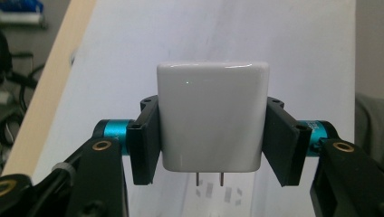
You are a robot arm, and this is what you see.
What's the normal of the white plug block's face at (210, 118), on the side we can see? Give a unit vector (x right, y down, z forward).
(-0.04, 0.22, -0.98)
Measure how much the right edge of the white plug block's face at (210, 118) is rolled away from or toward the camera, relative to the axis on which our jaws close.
toward the camera by 2°
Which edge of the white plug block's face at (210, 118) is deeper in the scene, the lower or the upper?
the lower edge
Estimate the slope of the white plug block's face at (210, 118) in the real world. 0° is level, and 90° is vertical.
29°
